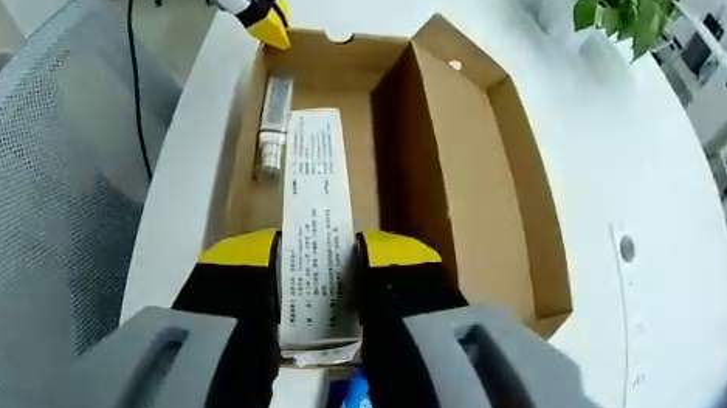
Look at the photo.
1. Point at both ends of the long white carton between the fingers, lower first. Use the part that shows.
(318, 350) and (318, 109)
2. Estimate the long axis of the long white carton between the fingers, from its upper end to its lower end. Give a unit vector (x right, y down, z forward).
[0.09, 0.85, -0.51]
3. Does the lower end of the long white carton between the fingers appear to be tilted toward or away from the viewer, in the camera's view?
toward
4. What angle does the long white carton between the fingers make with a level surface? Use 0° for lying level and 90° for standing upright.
11 deg
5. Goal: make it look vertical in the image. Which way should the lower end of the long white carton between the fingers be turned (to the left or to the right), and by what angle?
0 deg
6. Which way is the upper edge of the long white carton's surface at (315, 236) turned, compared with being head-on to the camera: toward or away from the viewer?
away
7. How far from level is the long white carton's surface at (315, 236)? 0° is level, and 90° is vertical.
12 deg
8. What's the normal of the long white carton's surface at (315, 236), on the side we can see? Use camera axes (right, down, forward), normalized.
[0.10, -0.52, -0.85]
